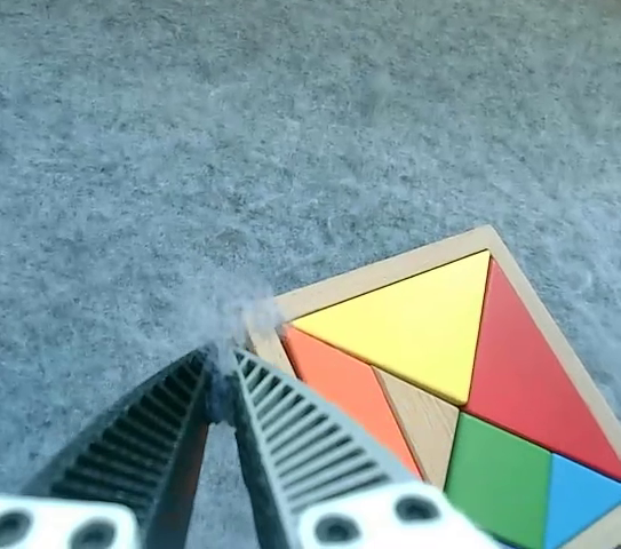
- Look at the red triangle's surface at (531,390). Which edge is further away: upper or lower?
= Upper
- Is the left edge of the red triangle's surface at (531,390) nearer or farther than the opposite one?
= Nearer
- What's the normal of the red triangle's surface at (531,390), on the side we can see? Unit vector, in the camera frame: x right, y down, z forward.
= x=0.33, y=-0.40, z=-0.86
